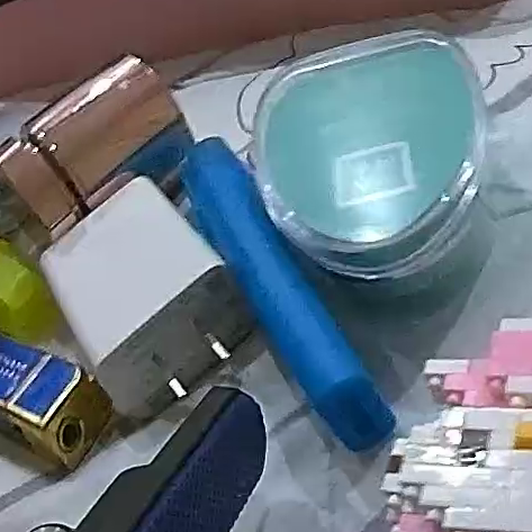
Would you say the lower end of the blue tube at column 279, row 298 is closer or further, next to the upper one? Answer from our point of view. Closer.
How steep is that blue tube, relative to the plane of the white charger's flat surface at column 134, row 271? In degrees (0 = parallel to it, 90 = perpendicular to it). 1°.
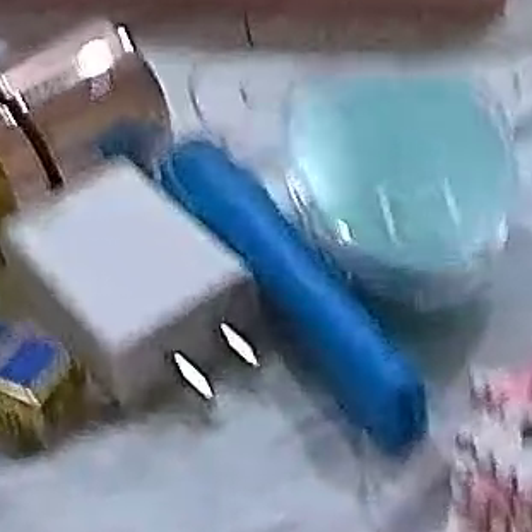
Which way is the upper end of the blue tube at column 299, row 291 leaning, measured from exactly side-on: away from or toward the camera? Away from the camera.
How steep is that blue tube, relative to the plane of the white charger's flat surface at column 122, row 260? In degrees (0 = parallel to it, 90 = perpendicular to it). 0°.
